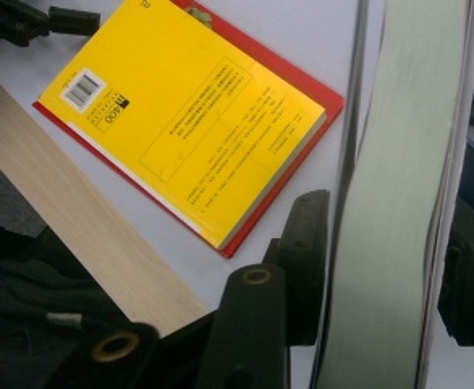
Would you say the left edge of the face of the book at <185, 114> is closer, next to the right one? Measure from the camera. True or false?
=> false
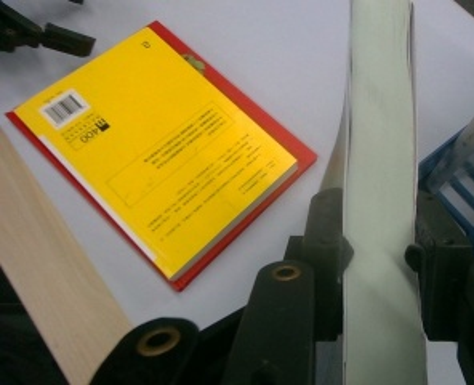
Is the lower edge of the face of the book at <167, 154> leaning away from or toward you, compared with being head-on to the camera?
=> toward
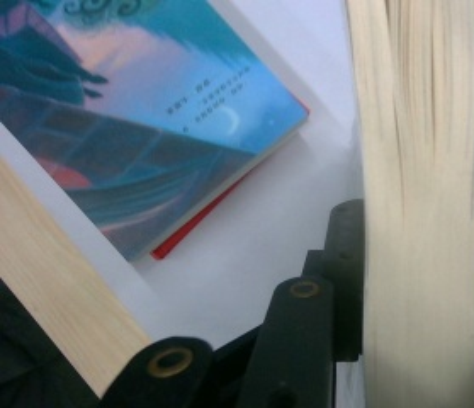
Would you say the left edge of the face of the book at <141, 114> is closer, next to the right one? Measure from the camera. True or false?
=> false
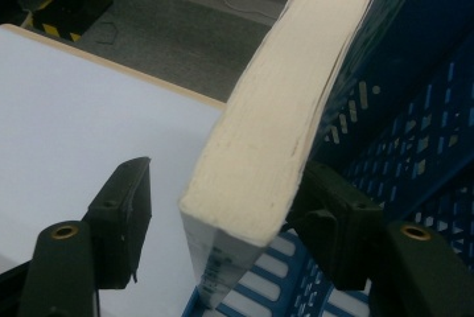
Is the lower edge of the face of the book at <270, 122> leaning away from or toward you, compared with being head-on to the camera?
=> toward
